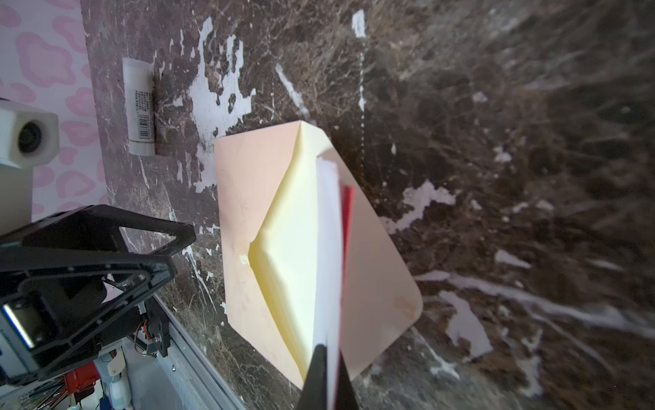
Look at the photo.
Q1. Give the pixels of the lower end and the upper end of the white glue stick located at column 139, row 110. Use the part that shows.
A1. column 142, row 155 and column 135, row 59

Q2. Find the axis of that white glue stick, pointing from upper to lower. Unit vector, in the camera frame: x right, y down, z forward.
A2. [-0.18, 0.93, 0.32]

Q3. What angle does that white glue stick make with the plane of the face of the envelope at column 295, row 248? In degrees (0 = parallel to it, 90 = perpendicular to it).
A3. 0°

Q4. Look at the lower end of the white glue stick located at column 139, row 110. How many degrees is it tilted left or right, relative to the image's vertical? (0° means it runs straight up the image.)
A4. right by 4°

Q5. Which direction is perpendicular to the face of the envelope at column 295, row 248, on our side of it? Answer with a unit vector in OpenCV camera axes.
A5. [-0.62, 0.14, -0.77]

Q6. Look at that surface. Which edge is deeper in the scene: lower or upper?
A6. lower

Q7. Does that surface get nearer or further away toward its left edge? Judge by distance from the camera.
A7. further away

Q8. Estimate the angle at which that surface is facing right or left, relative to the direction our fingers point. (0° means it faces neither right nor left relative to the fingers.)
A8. left by 41°

